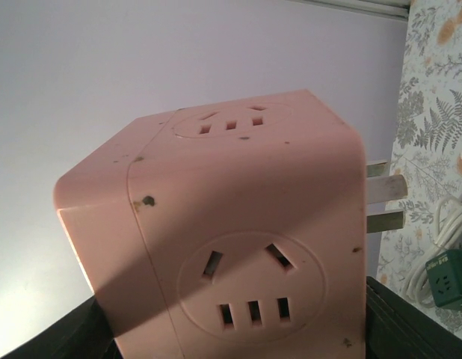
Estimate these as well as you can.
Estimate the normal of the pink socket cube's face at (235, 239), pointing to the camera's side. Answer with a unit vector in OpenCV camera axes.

[-0.02, 0.40, -0.92]

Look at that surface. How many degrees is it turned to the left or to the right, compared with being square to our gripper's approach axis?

1 deg right

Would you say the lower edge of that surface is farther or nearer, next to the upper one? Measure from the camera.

Farther

